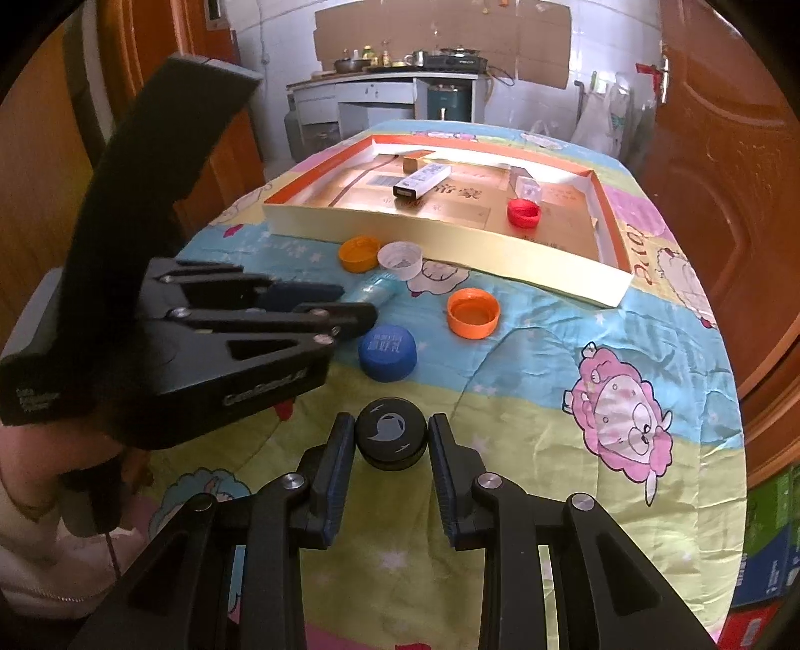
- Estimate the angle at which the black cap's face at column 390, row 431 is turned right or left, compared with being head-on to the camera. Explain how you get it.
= Normal (right, down, forward): [-0.03, -0.61, -0.79]
Result: 3 degrees left
